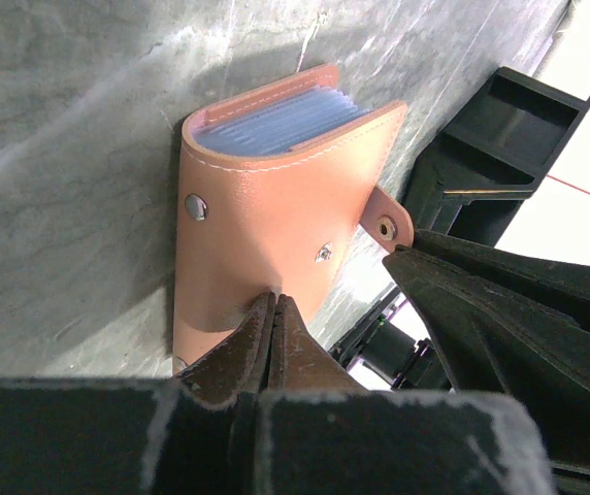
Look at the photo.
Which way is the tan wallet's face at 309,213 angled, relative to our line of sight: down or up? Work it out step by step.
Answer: Normal (right, down, forward): [0.72, 0.57, -0.40]
Result: Down
